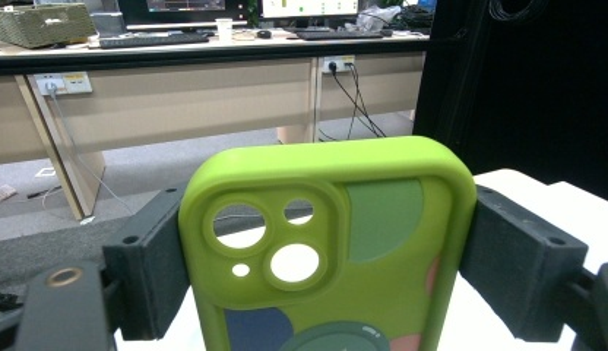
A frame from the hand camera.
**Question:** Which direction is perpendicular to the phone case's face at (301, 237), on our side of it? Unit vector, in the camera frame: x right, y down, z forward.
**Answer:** [0.11, 0.34, -0.93]

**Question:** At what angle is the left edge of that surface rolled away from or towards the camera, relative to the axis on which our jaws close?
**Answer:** 5 deg towards the camera

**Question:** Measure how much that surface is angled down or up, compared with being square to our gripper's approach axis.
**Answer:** 2 deg down

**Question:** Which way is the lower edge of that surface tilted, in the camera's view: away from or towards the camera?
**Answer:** away from the camera

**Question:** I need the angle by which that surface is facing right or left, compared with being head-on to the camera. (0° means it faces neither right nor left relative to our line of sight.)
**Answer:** 7 deg right

